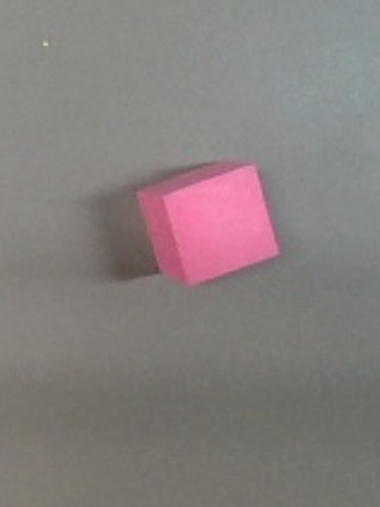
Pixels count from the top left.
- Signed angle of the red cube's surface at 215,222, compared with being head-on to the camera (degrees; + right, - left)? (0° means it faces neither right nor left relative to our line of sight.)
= 19
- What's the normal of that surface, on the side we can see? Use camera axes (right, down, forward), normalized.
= (0.30, 0.11, -0.95)
